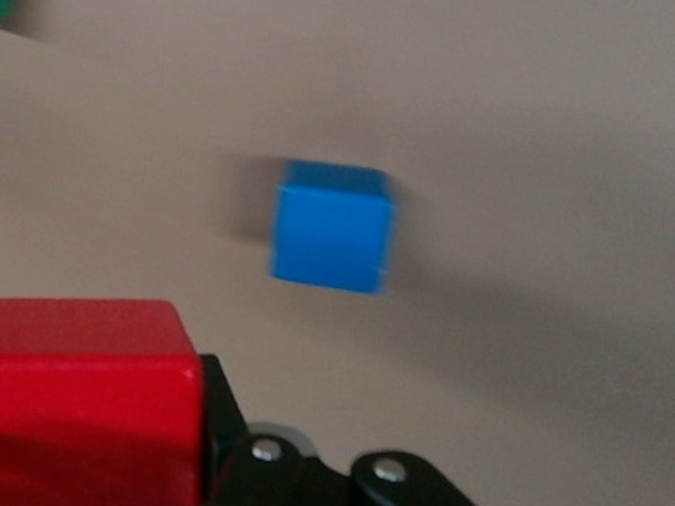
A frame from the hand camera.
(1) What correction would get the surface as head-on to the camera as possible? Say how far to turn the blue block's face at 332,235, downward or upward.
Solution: Turn it up by 21°
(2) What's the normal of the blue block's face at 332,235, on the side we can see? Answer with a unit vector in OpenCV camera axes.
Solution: [-0.02, 0.38, -0.92]
